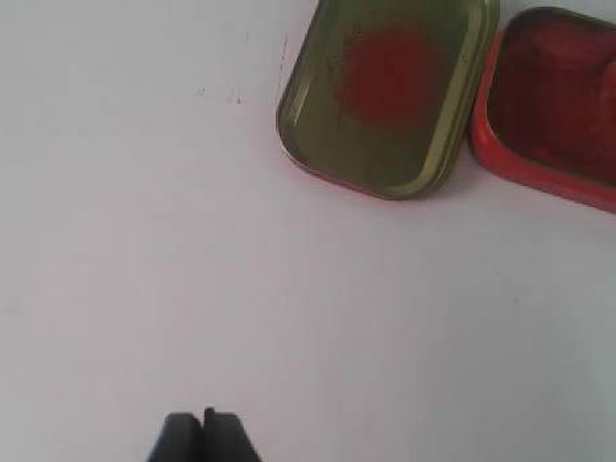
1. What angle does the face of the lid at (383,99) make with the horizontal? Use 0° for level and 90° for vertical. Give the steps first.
Normal (right, down, forward): [0.18, -0.32, -0.93]
Up: [0.18, -0.32, -0.93]
Result: 0 degrees.
